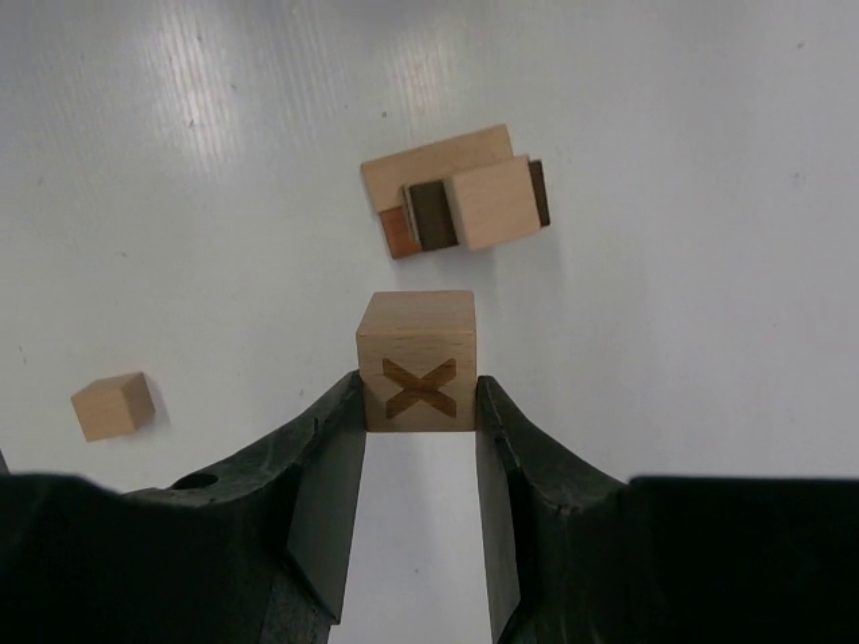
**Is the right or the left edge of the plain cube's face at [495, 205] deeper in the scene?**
The right edge

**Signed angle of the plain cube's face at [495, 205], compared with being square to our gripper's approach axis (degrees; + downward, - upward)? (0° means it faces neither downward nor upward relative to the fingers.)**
-38

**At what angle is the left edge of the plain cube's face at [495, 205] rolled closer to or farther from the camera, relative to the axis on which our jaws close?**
9 deg closer to the camera

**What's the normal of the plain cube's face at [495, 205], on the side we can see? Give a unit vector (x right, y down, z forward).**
(0.13, 0.22, -0.97)

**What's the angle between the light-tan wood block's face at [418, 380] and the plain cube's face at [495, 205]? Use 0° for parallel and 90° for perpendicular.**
13 deg

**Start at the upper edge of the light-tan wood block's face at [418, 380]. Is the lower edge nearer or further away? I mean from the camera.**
Further away

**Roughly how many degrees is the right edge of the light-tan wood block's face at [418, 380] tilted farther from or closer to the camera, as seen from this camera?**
3 deg closer to the camera

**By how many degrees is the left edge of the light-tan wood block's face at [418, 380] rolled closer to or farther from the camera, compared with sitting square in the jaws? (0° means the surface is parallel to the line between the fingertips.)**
0 deg

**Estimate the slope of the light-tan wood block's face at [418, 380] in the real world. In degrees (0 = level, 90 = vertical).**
11 deg

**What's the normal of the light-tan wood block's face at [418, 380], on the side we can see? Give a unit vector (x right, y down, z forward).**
(-0.03, 0.37, -0.93)

